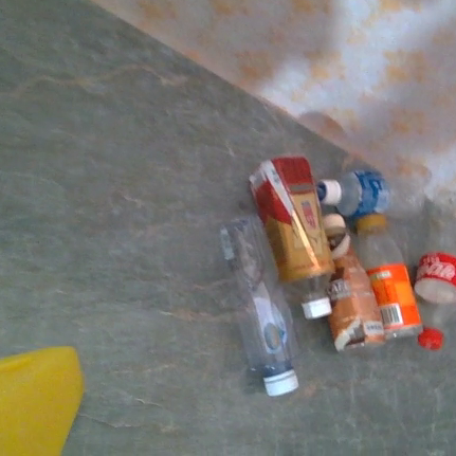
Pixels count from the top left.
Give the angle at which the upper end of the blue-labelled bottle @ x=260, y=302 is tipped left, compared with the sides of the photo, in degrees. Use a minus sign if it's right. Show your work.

Ends: upper x=241, y=218; lower x=281, y=394
Result: 13

